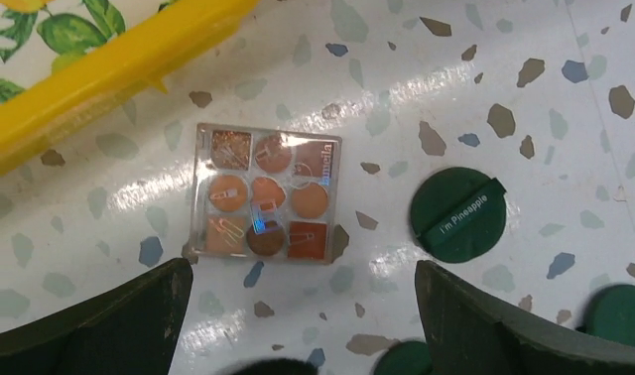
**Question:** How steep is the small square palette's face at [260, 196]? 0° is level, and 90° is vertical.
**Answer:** 5 degrees.

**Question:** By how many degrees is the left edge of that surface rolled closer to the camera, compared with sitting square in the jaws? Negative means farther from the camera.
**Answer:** 2

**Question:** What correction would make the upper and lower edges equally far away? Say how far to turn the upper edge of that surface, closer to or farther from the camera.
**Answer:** Turn it 2 degrees closer to the camera.

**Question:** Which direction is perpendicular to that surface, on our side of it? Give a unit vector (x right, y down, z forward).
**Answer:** (0.03, -0.05, -1.00)

